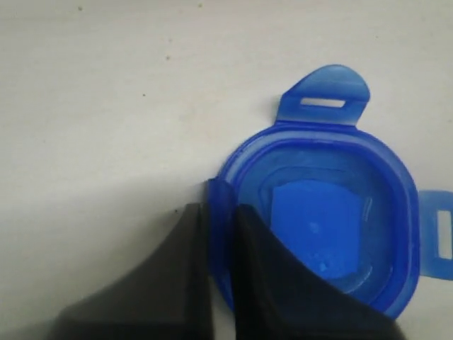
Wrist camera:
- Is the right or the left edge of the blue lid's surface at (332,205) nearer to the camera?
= the left edge
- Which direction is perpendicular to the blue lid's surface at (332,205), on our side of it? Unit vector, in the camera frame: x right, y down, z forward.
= [0.15, -0.05, -0.99]
